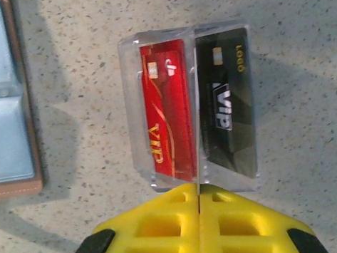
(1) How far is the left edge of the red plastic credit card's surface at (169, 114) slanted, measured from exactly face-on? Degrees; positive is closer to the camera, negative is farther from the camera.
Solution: -46
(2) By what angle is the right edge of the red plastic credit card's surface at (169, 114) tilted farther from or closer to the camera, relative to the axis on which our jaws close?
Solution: Closer by 39 degrees.
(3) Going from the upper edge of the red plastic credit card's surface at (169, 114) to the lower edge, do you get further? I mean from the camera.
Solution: Yes.
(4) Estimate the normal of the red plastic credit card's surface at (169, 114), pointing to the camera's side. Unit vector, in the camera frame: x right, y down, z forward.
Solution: x=-0.70, y=0.26, z=-0.67
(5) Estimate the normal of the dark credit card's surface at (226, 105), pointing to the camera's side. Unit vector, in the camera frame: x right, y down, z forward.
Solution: x=-0.83, y=0.22, z=-0.51
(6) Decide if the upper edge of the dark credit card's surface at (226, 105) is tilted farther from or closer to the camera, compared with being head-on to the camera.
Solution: Closer.
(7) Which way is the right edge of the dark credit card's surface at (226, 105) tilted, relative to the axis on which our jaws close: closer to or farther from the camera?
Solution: Closer.
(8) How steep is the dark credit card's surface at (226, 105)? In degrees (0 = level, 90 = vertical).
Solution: 57 degrees.
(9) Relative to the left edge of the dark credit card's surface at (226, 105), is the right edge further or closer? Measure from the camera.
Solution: Closer.
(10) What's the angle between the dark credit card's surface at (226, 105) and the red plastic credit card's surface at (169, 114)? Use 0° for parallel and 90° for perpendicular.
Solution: 12 degrees.
